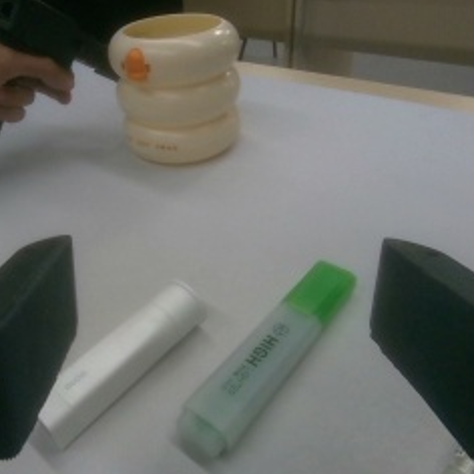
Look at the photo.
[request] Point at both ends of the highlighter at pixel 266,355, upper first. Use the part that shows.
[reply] 341,265 and 188,450
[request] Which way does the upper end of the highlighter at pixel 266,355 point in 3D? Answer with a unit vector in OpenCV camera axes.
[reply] (0.58, -0.50, 0.64)
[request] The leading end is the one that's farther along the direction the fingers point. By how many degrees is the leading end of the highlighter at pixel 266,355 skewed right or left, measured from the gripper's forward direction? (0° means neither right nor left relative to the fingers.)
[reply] 43° right
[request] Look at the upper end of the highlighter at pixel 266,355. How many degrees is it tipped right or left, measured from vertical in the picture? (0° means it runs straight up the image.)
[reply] 40° right
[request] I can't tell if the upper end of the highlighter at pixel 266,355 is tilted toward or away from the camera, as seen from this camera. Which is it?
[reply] Away
